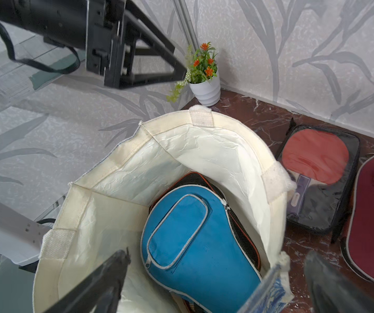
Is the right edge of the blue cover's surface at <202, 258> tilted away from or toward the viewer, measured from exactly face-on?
toward the viewer
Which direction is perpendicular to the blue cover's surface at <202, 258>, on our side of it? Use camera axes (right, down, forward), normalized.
x=-0.39, y=-0.52, z=-0.76
